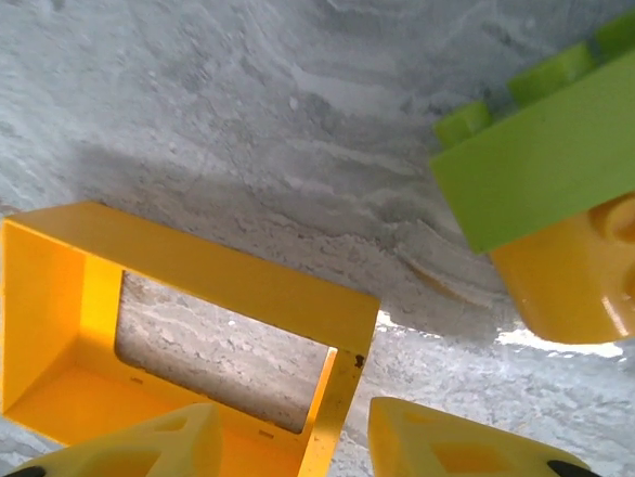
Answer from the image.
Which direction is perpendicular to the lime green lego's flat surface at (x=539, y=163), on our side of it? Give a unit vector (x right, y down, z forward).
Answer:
x=-0.24, y=0.26, z=-0.93
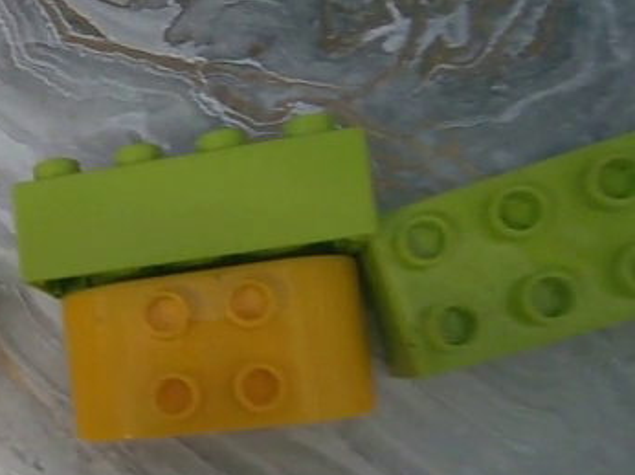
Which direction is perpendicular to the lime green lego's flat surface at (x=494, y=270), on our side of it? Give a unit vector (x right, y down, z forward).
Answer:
x=0.14, y=-0.18, z=-0.97
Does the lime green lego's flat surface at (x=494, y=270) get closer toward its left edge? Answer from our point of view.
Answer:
yes
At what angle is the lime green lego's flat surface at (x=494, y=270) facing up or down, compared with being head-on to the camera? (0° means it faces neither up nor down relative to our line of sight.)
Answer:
8 degrees up
